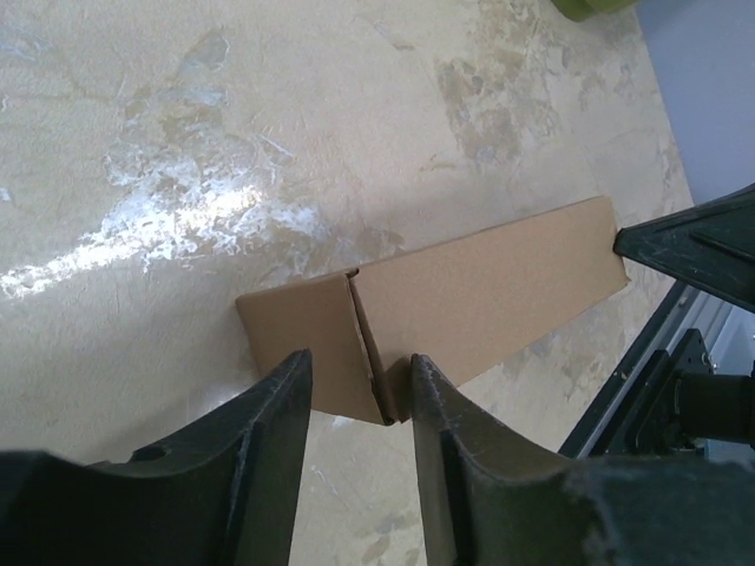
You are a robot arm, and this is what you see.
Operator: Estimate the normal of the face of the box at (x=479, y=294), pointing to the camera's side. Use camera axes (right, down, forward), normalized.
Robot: [0.58, -0.13, -0.80]
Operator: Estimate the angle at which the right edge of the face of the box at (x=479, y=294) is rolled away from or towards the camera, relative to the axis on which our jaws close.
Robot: 35 degrees away from the camera
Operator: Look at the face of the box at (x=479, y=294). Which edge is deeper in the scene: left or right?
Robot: the right edge
